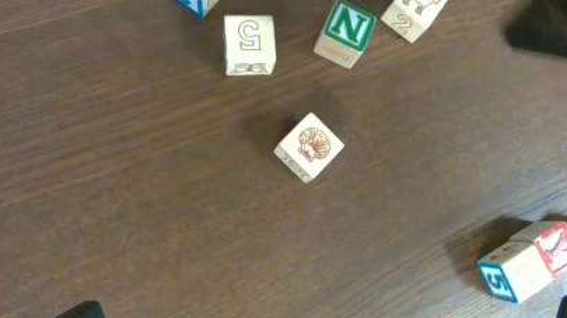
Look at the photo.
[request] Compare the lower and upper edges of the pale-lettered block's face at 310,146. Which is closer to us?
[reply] Lower.
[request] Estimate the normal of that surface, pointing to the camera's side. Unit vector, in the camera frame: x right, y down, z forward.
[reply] (0.12, -0.15, -0.98)
